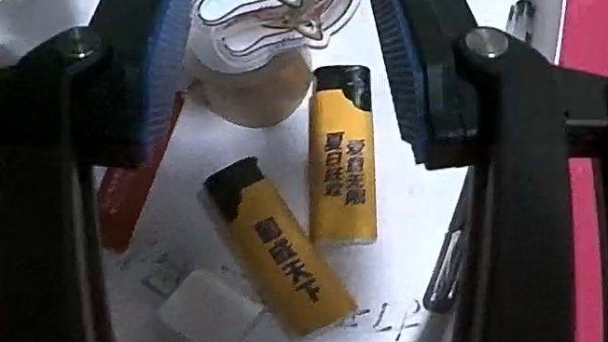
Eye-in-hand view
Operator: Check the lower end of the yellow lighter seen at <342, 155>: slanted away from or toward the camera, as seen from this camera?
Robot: toward
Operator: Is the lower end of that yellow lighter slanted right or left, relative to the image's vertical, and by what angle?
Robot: 1° right
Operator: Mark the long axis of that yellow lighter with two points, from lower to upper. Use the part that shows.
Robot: <342, 244> and <340, 65>
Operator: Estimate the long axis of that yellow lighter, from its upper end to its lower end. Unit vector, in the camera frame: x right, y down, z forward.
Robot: x=-0.01, y=0.98, z=-0.21
